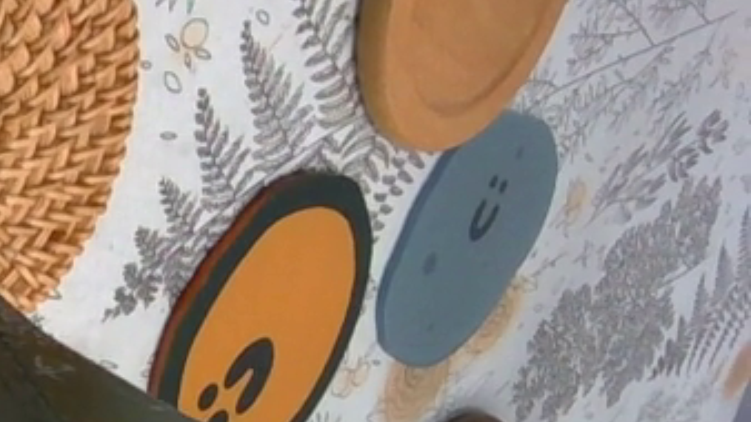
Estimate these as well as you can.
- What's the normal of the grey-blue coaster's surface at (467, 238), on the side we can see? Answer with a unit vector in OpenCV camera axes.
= [0.84, 0.33, -0.43]
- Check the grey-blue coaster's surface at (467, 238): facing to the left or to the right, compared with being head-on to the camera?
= right
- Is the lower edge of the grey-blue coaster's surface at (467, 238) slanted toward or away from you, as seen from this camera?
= away
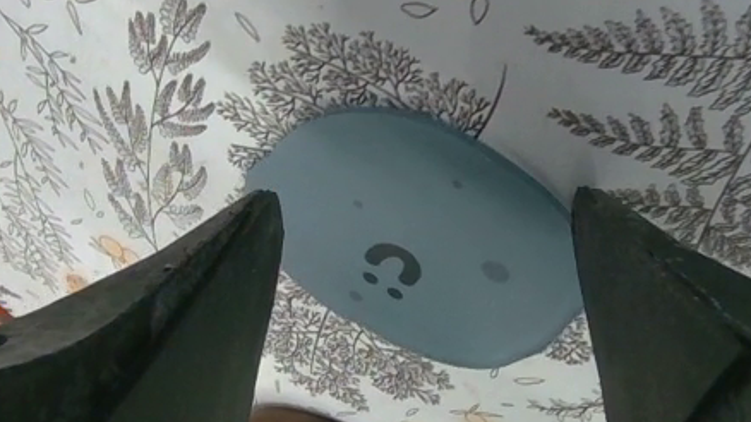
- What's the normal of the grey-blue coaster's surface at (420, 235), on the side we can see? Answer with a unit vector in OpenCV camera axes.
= [-0.43, 0.66, -0.62]
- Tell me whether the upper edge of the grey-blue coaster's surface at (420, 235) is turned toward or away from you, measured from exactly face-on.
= toward
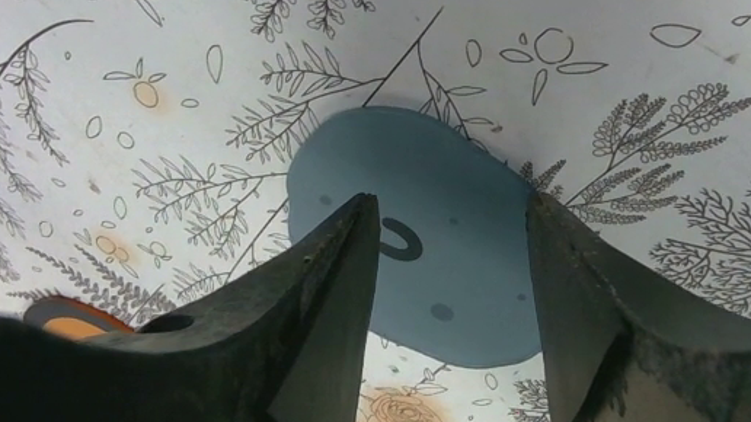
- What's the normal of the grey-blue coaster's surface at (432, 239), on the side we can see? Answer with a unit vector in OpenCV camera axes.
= [-0.39, 0.61, -0.69]
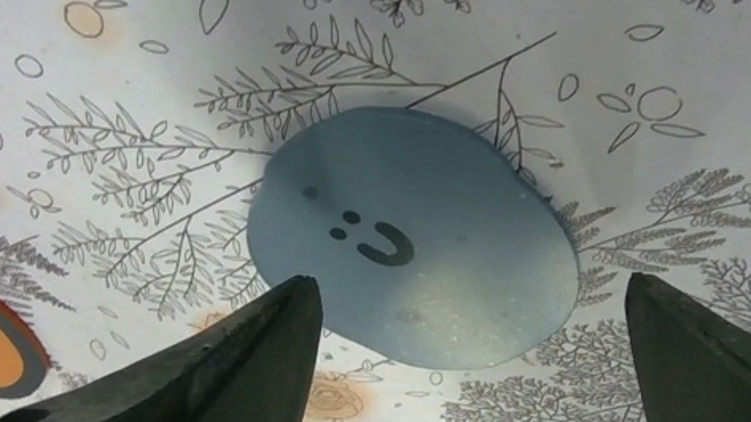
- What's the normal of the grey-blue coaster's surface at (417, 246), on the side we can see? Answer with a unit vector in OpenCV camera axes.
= [-0.24, 0.69, -0.68]
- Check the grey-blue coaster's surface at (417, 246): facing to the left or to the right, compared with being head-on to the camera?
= left
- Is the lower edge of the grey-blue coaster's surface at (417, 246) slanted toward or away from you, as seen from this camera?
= away
